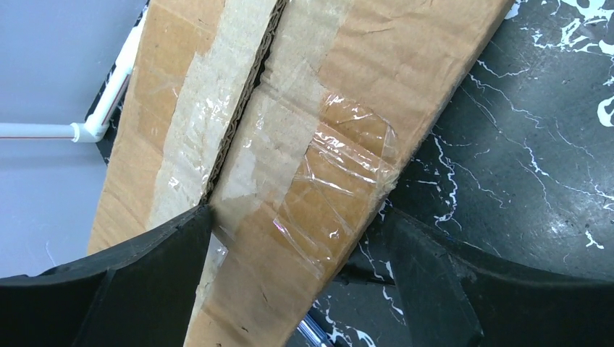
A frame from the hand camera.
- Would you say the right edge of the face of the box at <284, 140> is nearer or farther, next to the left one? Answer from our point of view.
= nearer
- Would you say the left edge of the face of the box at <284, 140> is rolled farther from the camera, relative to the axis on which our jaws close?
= yes
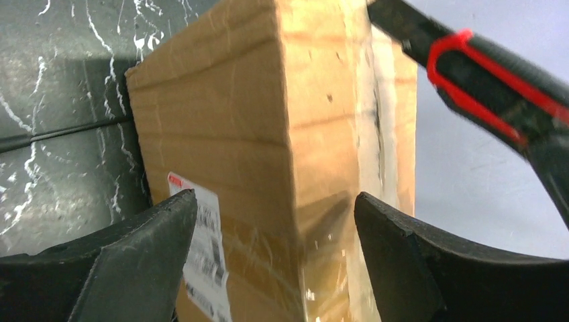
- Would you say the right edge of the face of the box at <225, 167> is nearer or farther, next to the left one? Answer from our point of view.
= nearer
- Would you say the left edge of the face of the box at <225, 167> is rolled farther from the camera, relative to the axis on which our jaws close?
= yes
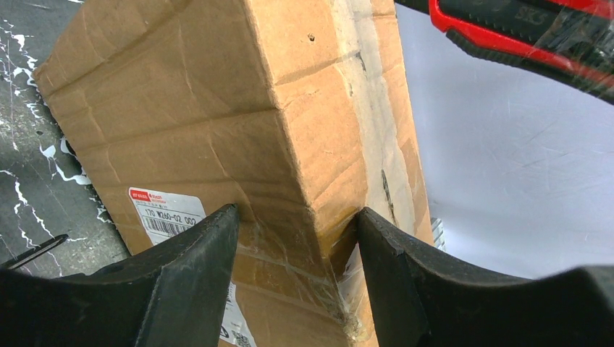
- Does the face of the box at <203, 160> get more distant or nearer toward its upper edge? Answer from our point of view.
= nearer
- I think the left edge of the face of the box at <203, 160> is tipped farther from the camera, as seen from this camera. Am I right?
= yes
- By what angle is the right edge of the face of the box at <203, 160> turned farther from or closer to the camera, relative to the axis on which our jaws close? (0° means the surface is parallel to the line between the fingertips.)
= closer to the camera by 33°
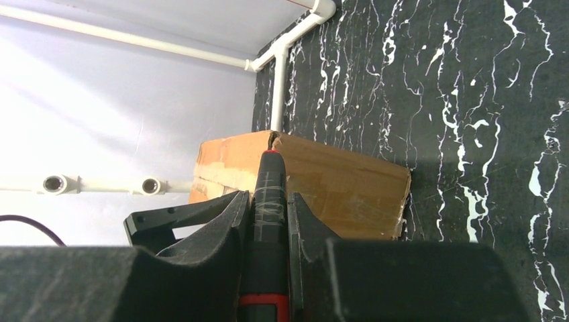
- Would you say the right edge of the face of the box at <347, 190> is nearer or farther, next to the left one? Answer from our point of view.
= farther
